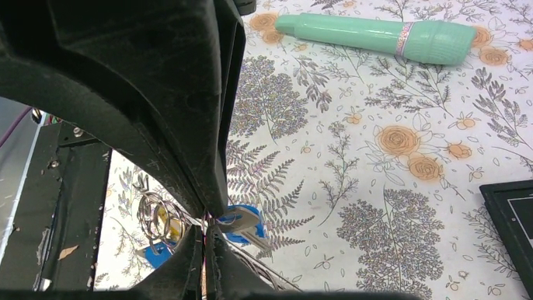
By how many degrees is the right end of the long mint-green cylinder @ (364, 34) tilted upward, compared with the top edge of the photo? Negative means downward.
-8
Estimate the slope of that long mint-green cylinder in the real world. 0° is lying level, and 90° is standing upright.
5°
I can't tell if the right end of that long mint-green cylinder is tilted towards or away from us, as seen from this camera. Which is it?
towards
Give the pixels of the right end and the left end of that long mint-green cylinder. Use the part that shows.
(469, 48) and (275, 21)
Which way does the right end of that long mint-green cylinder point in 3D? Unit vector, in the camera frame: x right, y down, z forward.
x=0.84, y=0.32, z=-0.43
